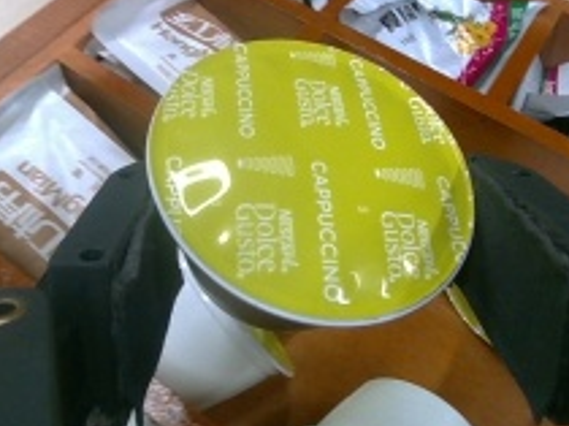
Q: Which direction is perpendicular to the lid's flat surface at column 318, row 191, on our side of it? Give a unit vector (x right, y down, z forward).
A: (0.15, -0.46, -0.87)
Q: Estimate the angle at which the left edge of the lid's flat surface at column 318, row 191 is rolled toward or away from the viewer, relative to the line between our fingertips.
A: 7 degrees toward
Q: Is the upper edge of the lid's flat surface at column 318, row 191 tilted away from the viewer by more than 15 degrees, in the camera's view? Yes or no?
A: Yes
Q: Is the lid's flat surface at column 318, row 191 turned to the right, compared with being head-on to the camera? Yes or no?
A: Yes
